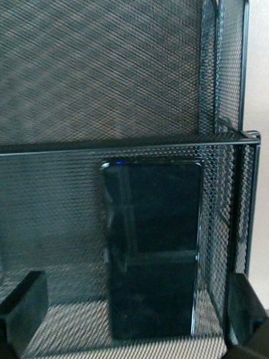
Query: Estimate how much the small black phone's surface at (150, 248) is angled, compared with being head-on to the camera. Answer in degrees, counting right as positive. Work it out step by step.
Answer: Normal (right, down, forward): (0.03, 0.38, -0.92)
Result: 6
